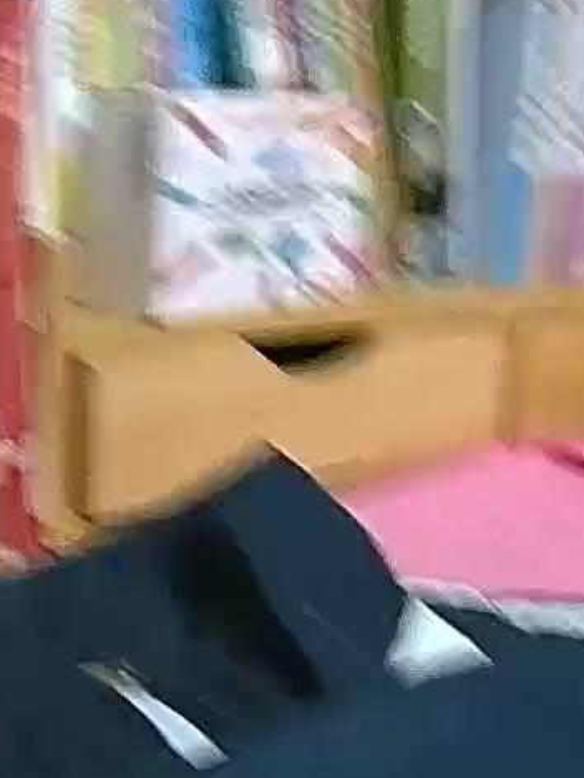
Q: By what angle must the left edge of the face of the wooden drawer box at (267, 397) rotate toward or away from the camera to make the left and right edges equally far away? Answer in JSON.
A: {"turn": "away", "degrees": 36}
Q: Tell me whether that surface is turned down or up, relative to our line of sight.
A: Down.
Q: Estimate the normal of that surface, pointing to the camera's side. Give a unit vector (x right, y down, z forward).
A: [0.59, 0.17, -0.79]
